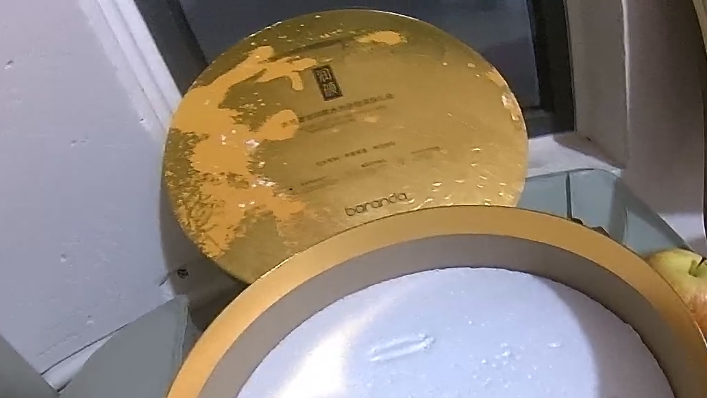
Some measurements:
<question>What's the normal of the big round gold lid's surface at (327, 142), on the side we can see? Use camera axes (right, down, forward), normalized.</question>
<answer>x=0.01, y=-0.39, z=-0.92</answer>
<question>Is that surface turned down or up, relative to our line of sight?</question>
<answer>Up.</answer>
